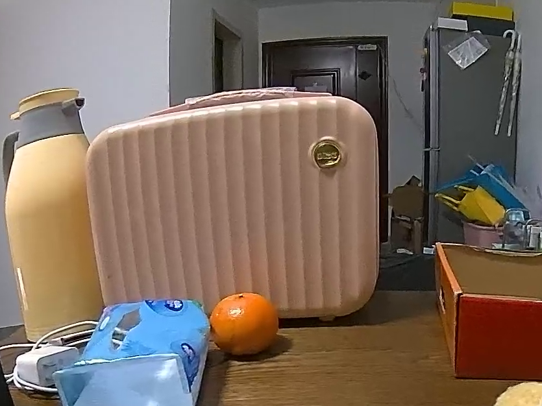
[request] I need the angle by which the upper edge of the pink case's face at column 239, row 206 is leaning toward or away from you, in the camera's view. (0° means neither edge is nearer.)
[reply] 6° toward.
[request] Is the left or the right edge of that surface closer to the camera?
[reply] Right.
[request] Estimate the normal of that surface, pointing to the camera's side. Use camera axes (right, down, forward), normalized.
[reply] x=-0.15, y=0.10, z=-0.98
